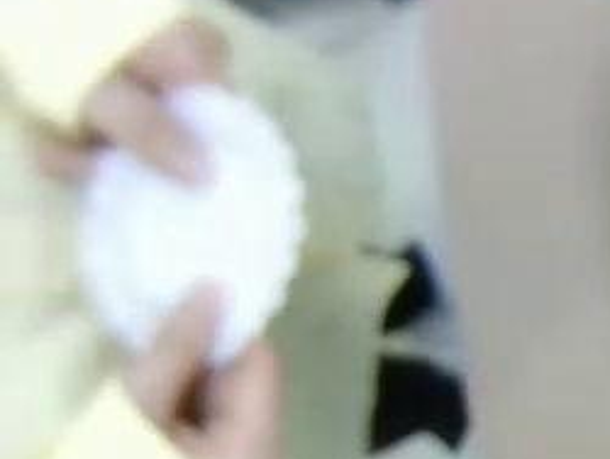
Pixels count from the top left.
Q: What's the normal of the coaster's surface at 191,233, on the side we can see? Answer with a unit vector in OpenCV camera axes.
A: [-0.30, -0.09, -0.95]
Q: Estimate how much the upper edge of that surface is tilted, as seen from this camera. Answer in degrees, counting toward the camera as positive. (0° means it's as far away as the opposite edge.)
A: -5
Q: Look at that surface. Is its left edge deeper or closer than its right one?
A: Deeper.
